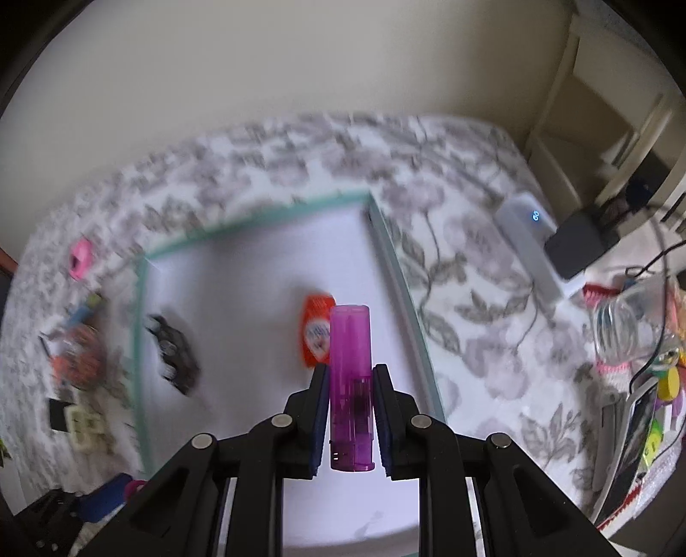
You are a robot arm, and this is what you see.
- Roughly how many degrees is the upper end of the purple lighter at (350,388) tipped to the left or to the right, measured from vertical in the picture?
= 2 degrees left
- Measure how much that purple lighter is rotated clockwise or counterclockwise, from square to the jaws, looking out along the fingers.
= 3 degrees CCW
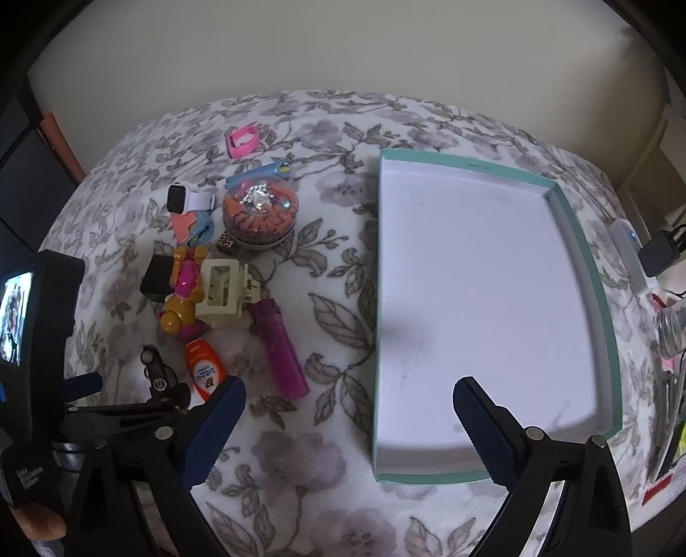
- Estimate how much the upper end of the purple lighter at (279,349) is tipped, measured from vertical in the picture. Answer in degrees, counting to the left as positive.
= 21
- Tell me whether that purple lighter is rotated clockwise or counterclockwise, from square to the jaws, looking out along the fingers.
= CCW
